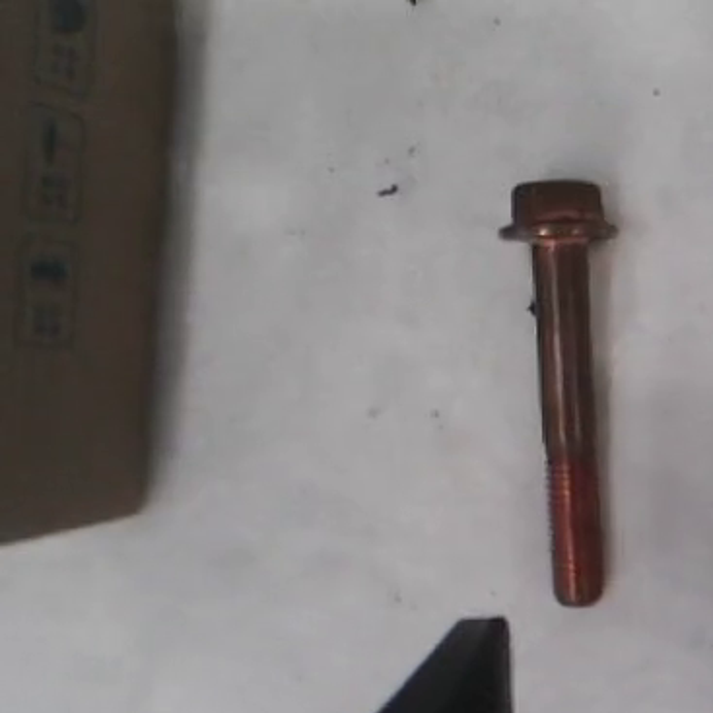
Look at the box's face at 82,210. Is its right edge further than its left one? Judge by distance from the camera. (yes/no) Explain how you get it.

Normal (right, down, forward): (0.87, 0.02, -0.50)
Result: Yes.

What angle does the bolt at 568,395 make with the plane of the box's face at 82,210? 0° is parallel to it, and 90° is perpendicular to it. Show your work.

Ends: lower 580,605; upper 555,180
Axis, upper to lower (right, down, forward): (0.08, 1.00, 0.05)
Other normal: (0.87, 0.02, -0.50)
Result: 4°.

